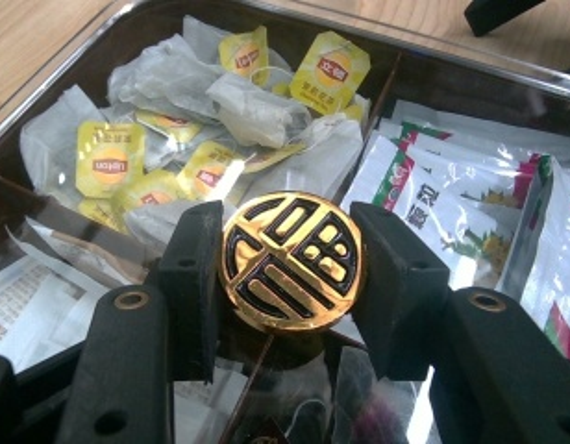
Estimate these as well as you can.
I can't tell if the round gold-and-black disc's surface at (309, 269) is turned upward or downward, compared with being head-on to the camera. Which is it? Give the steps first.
Normal (right, down, forward): [0.02, -0.45, -0.89]
Result: upward
